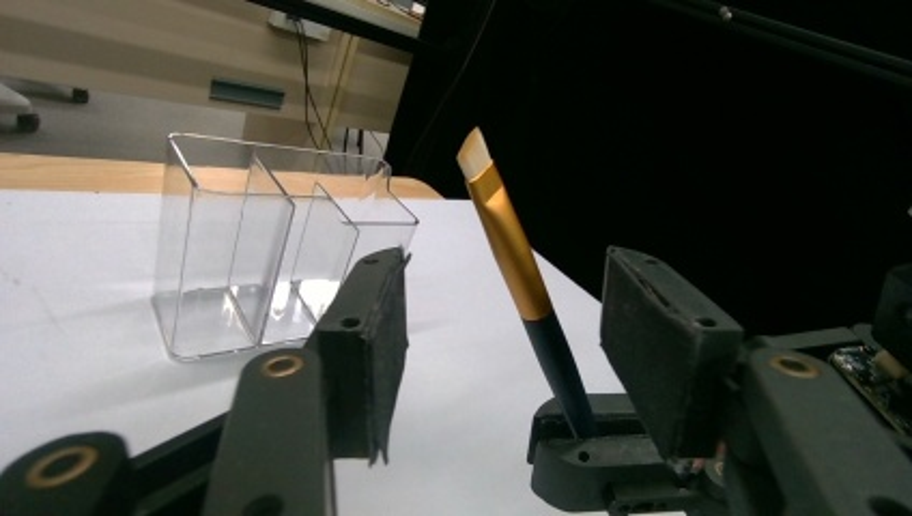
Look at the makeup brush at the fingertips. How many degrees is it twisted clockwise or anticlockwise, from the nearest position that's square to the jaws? 23 deg anticlockwise
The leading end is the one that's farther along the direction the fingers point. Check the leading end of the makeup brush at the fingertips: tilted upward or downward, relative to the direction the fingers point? downward
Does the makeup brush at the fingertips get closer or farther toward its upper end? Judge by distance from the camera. closer
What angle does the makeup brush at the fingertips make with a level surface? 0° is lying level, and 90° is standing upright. 46 deg
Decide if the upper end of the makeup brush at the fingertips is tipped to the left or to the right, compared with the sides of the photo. to the left
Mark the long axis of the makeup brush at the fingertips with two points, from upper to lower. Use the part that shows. (x=464, y=133) and (x=587, y=438)
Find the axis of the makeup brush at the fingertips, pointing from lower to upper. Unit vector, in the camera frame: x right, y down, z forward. [-0.38, -0.77, -0.52]
